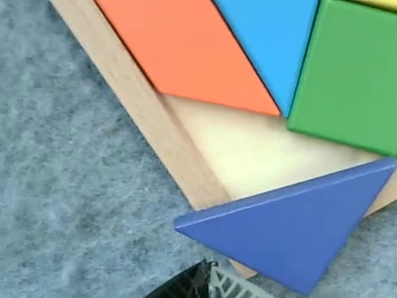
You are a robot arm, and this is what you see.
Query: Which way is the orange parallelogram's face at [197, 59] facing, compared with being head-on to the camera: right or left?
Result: Left.
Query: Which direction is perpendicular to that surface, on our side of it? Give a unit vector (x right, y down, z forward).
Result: x=-0.16, y=0.18, z=-0.97
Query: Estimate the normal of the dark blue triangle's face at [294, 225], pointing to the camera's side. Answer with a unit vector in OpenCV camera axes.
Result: x=-0.13, y=0.18, z=-0.97
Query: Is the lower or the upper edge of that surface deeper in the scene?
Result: Lower.
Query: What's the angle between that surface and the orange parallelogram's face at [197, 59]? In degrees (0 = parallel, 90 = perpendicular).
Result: 1°.
